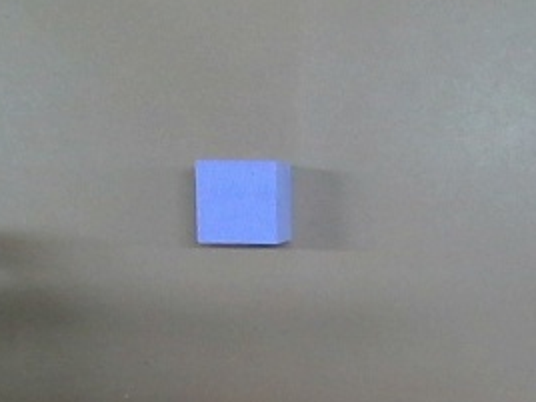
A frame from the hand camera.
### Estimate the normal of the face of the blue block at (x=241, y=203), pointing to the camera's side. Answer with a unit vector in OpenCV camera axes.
(-0.15, 0.02, -0.99)

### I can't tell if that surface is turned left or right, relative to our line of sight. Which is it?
Left.

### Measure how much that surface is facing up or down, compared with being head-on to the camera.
1° down.

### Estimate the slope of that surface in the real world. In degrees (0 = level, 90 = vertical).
3°.

